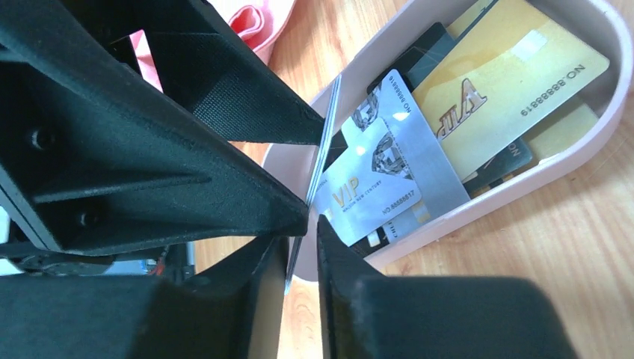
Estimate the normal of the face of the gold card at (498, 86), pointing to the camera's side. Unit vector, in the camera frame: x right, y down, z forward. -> [-0.73, -0.06, -0.68]
